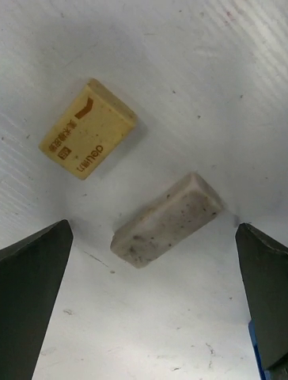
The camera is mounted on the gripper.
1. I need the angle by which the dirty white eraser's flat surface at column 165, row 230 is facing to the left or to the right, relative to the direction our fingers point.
0 degrees
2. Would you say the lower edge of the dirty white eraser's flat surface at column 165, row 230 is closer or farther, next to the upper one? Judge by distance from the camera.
farther
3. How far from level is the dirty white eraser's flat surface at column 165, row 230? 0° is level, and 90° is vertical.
1 degree
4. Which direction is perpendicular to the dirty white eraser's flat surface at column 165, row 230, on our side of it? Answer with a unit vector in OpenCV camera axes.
[-0.06, 0.56, -0.83]
